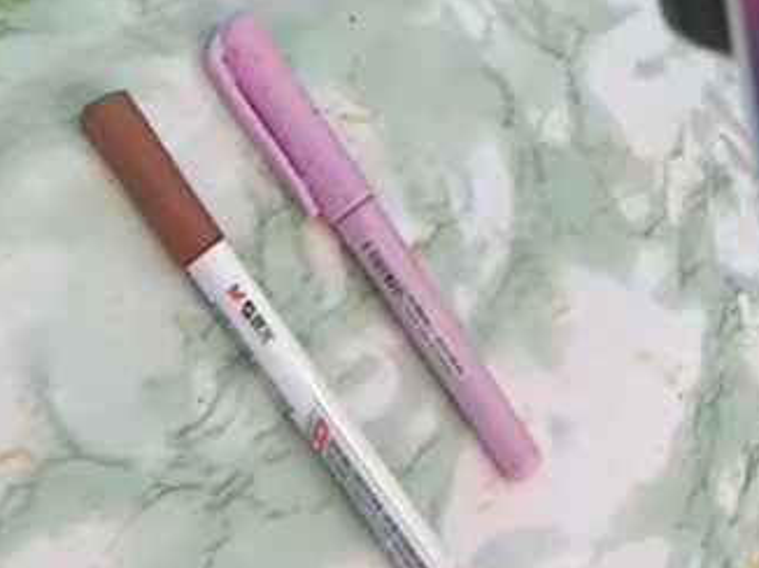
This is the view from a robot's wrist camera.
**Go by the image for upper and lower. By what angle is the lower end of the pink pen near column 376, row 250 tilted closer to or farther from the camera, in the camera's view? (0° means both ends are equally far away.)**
Farther from the camera by 4°.

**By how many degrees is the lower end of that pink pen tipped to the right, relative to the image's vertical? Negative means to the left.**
35

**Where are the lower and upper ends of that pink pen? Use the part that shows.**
column 532, row 473 and column 220, row 28

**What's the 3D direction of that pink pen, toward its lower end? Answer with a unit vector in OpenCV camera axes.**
x=0.60, y=0.79, z=0.08

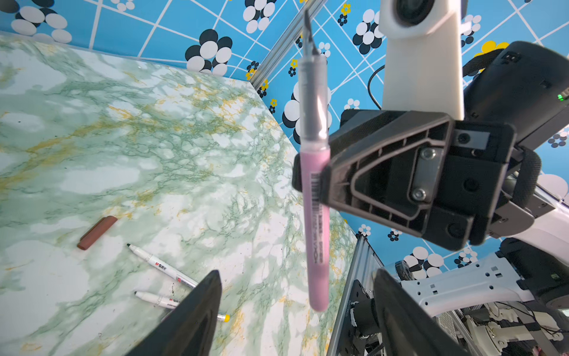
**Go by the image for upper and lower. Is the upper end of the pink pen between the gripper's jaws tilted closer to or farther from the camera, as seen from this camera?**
Closer to the camera.

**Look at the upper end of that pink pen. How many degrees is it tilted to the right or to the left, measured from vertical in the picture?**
To the left by 1°.

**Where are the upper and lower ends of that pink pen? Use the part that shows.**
column 311, row 10 and column 319, row 311

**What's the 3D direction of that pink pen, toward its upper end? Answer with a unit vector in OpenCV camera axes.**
x=-0.07, y=-0.94, z=-0.34

